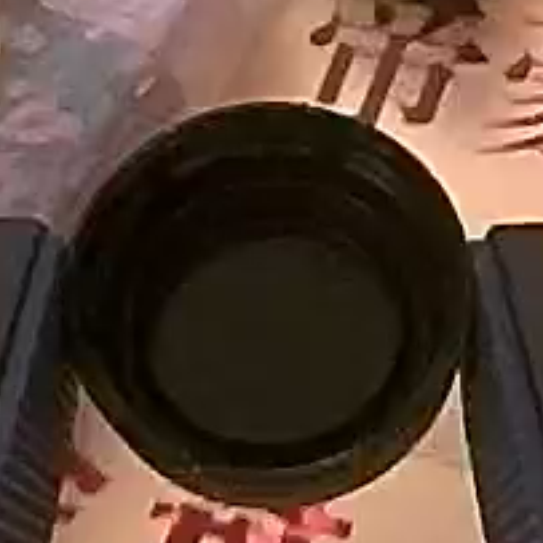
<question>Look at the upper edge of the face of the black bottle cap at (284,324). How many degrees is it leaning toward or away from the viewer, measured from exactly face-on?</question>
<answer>5 degrees away</answer>
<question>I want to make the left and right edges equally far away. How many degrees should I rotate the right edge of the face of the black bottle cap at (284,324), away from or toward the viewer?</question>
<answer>Turn it 6 degrees away from the viewer</answer>
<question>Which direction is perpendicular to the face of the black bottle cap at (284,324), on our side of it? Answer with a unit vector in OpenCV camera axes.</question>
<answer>x=-0.11, y=-0.12, z=-0.99</answer>
